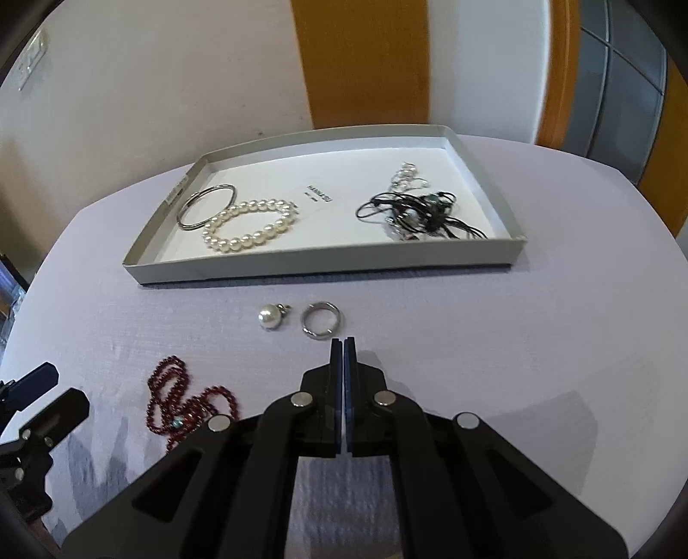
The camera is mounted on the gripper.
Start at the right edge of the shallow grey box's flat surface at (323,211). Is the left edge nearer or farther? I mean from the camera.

farther

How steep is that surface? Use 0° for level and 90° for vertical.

0°

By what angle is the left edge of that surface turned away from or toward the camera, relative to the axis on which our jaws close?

6° away

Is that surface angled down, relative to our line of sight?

no

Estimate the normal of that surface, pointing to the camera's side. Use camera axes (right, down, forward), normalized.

(-0.10, -0.62, -0.78)

